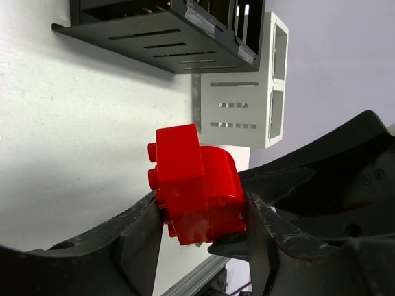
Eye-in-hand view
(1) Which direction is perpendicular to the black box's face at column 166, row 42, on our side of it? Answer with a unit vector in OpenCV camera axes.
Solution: (-0.06, 0.99, 0.08)
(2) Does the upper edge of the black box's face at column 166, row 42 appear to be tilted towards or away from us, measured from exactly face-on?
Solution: towards
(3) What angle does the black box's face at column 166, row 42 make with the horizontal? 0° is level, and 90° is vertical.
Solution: 89 deg
